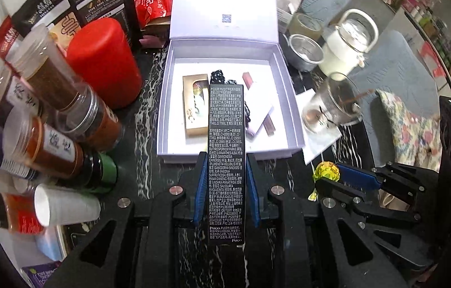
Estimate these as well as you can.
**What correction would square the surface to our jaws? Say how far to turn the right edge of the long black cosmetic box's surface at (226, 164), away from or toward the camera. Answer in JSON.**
{"turn": "toward", "degrees": 2}

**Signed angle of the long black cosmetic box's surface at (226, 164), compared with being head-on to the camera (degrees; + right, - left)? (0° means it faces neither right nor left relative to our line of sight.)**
3

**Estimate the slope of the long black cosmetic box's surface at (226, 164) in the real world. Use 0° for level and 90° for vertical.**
11°

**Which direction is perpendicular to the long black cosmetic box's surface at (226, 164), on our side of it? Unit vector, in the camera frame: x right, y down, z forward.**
(0.05, -0.07, -1.00)

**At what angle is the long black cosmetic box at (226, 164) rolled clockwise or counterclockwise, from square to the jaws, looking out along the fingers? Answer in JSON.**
{"direction": "none", "degrees": 0}

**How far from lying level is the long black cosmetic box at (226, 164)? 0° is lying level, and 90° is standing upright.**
10°

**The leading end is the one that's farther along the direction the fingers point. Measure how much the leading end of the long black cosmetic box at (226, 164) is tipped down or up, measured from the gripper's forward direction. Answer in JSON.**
{"direction": "up", "degrees": 60}

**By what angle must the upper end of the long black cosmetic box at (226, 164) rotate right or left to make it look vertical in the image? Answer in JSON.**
{"turn": "none", "degrees": 0}

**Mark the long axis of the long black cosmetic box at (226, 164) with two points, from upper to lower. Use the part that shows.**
(226, 82) and (226, 244)

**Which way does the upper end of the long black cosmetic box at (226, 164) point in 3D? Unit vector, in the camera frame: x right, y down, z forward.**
(0.00, -1.00, 0.07)

